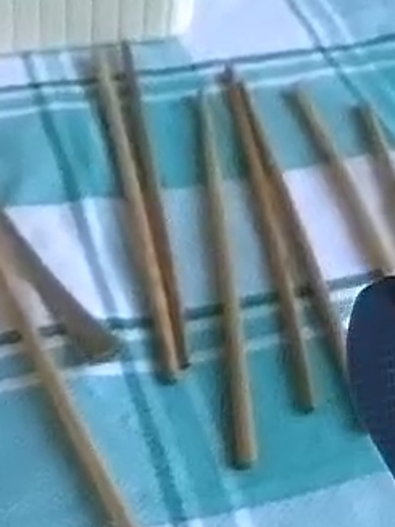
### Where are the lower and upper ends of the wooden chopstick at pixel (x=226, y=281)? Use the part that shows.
(x=245, y=468) and (x=199, y=93)

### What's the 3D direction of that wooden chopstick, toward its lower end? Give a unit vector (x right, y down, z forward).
(0.08, 0.69, -0.72)

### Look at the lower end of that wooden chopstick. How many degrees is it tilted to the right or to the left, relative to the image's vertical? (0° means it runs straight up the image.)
7° to the right.

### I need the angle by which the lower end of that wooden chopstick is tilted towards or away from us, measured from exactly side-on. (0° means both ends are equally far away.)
47° towards us.

